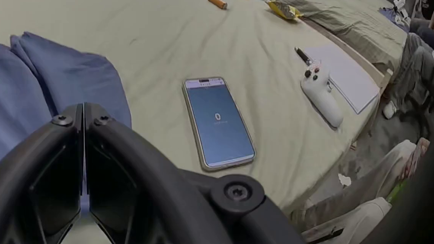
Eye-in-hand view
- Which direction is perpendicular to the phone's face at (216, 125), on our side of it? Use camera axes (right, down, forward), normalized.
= (0.33, -0.58, -0.74)
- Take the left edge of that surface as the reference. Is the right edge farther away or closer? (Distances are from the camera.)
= Farther away.
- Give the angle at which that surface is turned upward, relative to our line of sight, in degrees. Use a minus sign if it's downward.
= 37
